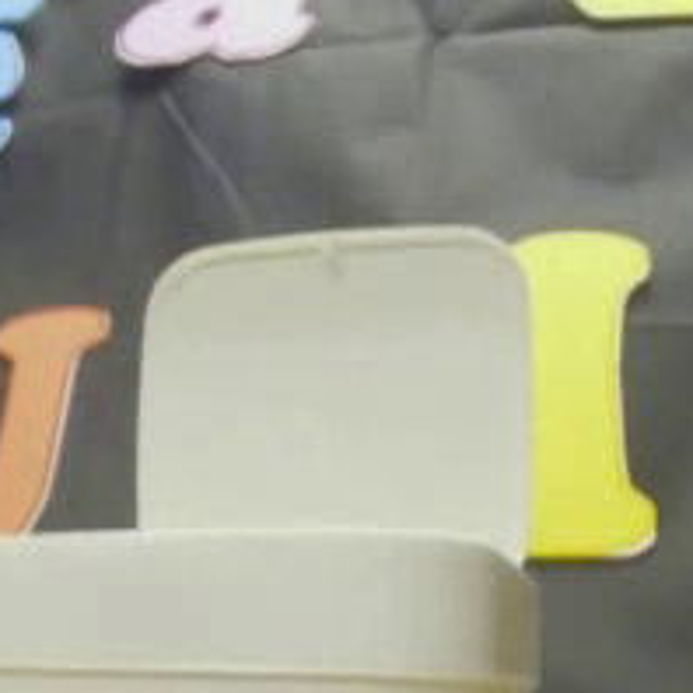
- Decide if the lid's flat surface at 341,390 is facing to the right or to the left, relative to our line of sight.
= Left.
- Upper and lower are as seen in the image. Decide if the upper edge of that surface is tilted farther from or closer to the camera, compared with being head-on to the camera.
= Farther.
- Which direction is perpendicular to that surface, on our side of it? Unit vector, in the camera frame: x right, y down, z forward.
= (-0.30, -0.27, -0.91)
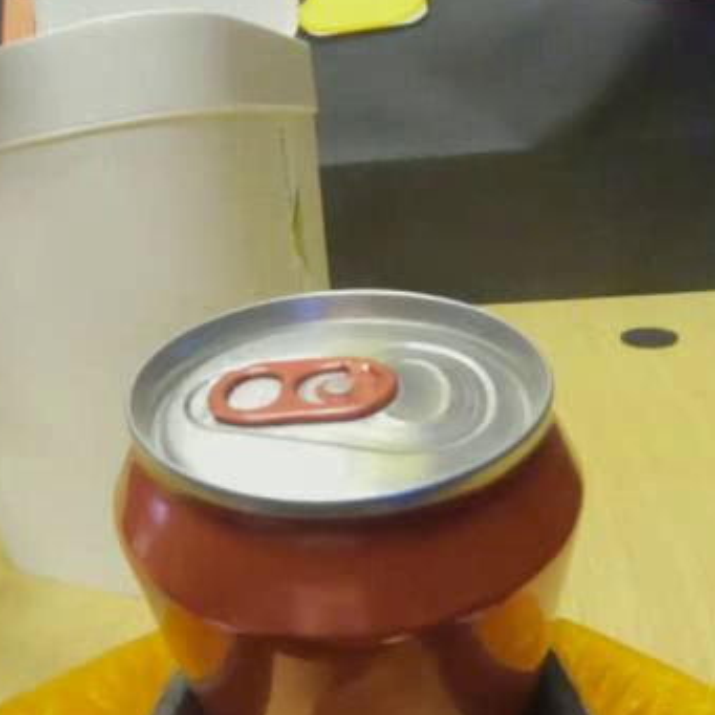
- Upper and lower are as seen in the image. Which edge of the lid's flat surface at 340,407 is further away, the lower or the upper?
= Upper.
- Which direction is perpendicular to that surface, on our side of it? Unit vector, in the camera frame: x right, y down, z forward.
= (-0.07, -0.80, -0.59)
